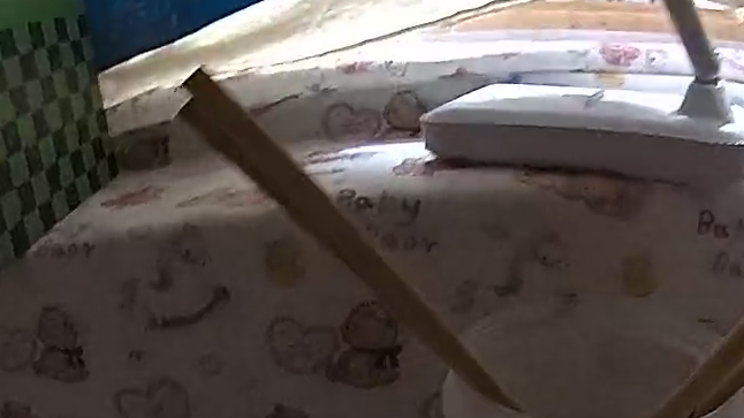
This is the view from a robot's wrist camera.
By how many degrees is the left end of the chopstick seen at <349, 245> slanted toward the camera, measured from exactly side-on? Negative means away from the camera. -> 15
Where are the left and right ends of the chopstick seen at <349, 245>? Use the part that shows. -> <182, 84> and <511, 412>
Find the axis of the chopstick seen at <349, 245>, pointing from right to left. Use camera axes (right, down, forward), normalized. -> (-0.67, -0.71, -0.22)
